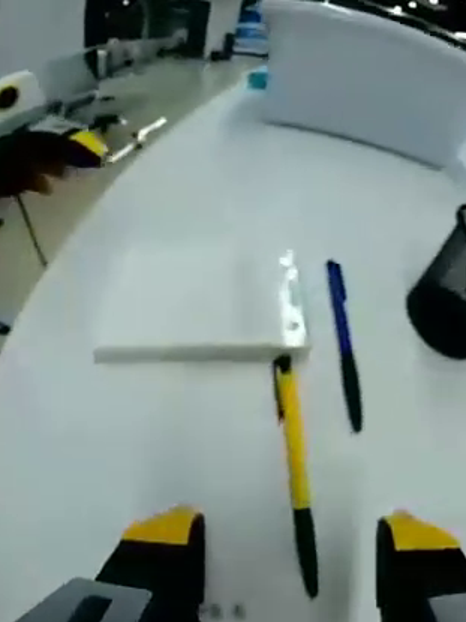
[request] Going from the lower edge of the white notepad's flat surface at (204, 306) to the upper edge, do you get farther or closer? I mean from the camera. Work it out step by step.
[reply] Normal (right, down, forward): (0.01, -0.62, -0.78)
Result: Farther
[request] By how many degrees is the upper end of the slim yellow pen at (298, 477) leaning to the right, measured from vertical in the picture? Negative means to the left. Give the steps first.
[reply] Ends: upper (284, 355); lower (312, 597)
Result: -6
